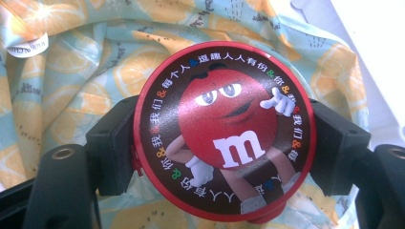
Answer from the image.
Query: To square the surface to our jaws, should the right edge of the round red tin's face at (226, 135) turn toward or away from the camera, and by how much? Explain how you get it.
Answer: Normal (right, down, forward): [0.04, -0.24, -0.97]
Line between the fingertips: [1.00, 0.00, 0.00]
Result: turn it 3 degrees toward the camera
